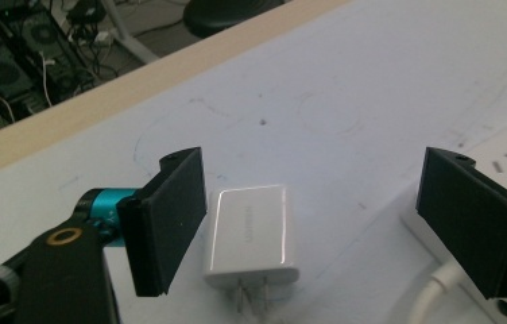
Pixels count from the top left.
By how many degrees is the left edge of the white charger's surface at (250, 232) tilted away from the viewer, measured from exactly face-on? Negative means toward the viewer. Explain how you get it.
Normal (right, down, forward): [-0.10, -0.60, -0.79]
Result: 7
